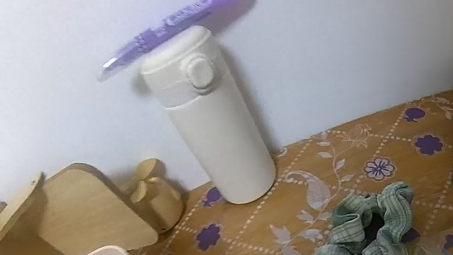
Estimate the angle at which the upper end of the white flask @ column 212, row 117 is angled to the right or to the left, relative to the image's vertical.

28 degrees left

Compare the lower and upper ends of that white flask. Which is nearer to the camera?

upper

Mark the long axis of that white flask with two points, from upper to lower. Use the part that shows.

column 171, row 37 and column 257, row 198

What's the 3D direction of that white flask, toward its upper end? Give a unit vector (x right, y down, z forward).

x=-0.40, y=-0.74, z=-0.54

